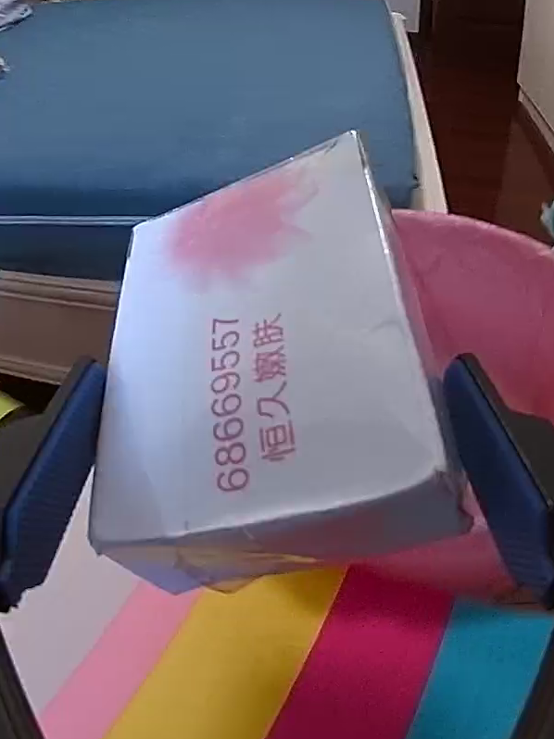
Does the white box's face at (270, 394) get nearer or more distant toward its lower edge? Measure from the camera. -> nearer
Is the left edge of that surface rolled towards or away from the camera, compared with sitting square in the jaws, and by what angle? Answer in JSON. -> {"direction": "away", "degrees": 24}
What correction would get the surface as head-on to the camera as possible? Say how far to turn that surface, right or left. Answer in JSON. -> {"turn": "right", "degrees": 27}
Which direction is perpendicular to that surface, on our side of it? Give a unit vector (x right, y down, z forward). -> (-0.40, -0.47, -0.79)
